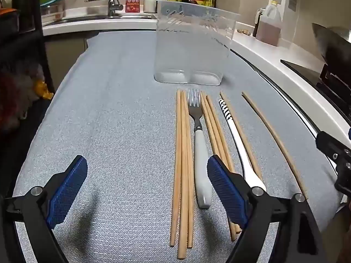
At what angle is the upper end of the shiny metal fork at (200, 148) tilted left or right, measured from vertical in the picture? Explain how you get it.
Ends: upper (192, 89); lower (203, 208)
Result: 5 deg left

